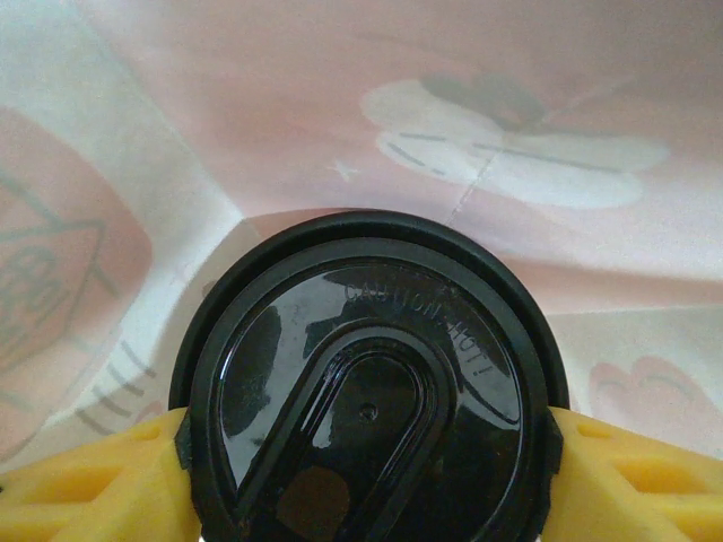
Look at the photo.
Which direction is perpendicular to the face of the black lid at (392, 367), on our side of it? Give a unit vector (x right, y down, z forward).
(0.03, -0.24, -0.97)
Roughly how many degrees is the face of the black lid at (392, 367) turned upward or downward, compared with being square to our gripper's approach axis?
Up by 40°
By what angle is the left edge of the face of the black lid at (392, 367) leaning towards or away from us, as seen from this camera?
Towards by 5°
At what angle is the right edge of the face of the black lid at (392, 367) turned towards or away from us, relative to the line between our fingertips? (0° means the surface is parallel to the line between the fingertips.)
Away by 3°
